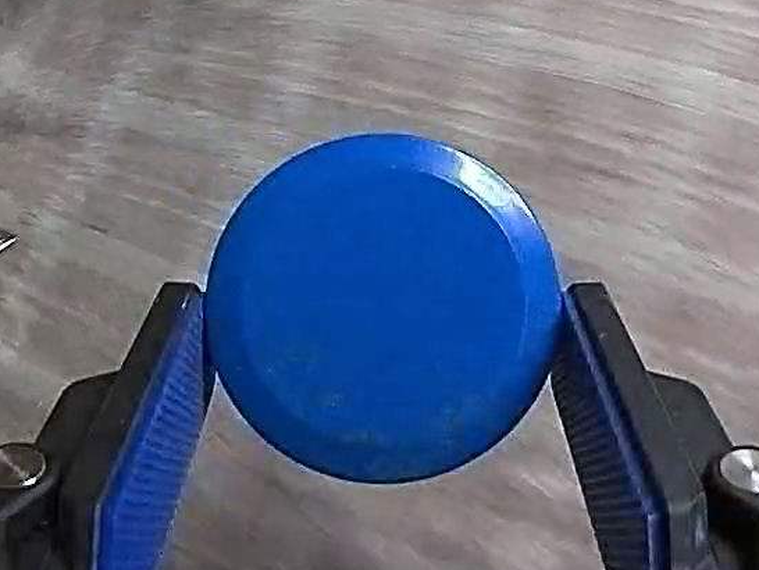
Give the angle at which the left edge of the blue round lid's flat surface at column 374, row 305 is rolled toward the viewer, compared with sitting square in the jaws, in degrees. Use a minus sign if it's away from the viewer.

-5

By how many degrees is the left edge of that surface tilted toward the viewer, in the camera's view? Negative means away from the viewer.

-5

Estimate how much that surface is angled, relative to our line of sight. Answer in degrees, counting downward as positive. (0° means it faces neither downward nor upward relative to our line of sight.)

1

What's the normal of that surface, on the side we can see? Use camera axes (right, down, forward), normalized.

[-0.08, -0.01, -1.00]

